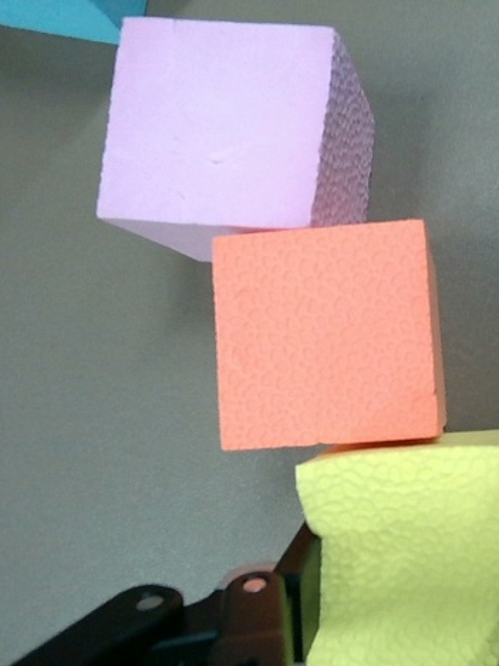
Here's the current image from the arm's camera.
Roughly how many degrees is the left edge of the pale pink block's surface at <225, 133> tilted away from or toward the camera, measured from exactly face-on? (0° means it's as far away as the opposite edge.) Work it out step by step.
Normal (right, down, forward): x=-0.38, y=-0.08, z=-0.92
Result: 25° away
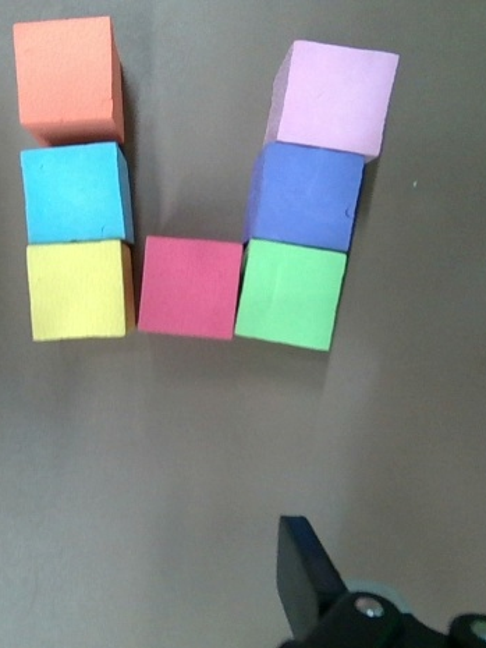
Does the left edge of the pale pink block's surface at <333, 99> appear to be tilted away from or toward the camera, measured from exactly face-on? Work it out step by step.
Normal (right, down, forward): x=0.09, y=0.07, z=-0.99
Result: toward
